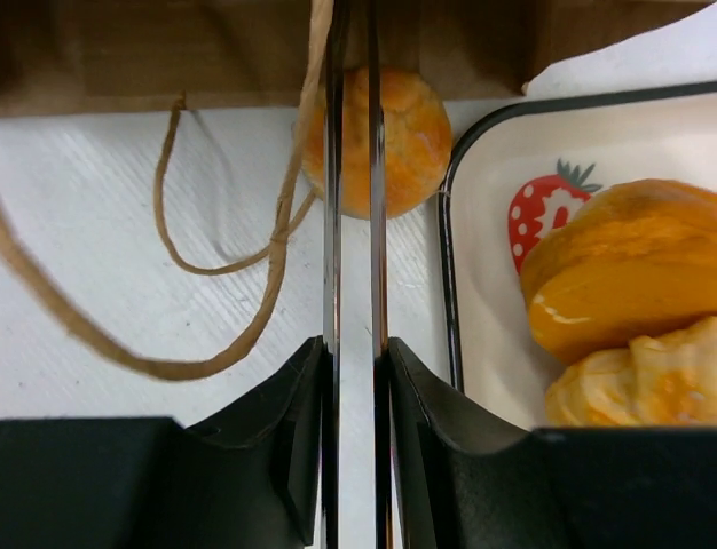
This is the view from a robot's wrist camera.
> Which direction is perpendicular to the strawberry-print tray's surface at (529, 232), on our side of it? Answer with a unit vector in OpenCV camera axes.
[0.06, 0.18, -0.98]
